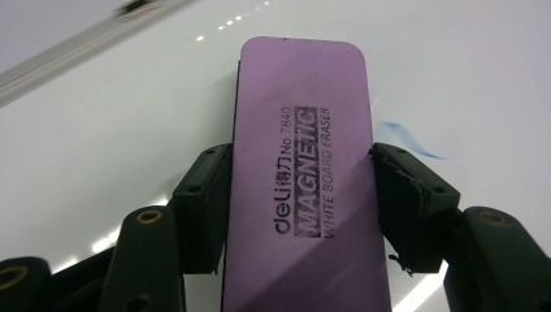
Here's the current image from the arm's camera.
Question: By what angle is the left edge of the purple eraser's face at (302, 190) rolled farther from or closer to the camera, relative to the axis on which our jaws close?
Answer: 3° closer

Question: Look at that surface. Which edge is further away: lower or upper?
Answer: upper

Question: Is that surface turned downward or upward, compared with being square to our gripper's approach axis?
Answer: up

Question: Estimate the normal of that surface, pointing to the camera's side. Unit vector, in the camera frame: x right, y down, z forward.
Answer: (0.05, -0.35, -0.94)

